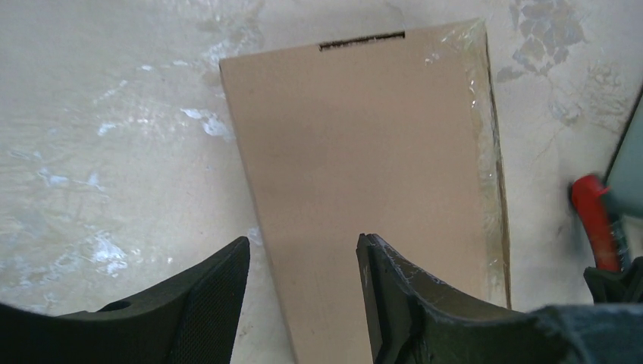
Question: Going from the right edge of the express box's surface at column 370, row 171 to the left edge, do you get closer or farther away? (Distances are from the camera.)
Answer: closer

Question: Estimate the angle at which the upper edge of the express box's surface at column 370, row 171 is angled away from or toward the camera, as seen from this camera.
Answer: 8° toward

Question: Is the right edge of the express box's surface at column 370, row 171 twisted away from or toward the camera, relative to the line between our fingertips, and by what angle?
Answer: 15° away

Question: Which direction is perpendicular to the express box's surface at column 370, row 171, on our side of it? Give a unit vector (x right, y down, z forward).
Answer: x=0.26, y=0.15, z=-0.95

